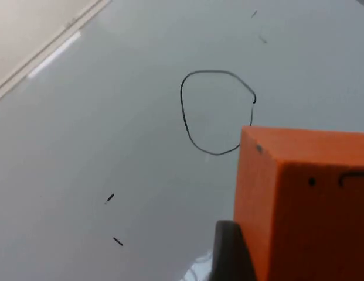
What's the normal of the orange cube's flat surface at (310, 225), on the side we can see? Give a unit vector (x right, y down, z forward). (-0.11, 0.14, -0.98)
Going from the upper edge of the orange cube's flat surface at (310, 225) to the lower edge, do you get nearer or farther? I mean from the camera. farther
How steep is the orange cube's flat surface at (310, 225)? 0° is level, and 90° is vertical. 27°
